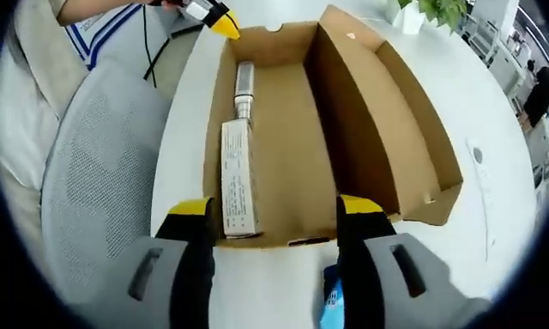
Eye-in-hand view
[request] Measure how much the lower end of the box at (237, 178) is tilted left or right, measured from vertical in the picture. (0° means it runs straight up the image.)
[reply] 2 degrees right
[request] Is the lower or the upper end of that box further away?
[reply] the upper end
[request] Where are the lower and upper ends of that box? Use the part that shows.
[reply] (241, 237) and (236, 119)
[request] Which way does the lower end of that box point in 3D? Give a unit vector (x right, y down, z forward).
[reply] [0.11, 0.93, -0.35]
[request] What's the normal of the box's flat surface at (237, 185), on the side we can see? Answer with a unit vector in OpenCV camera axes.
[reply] [-0.07, -0.35, -0.93]
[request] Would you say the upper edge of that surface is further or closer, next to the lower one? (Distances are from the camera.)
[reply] further
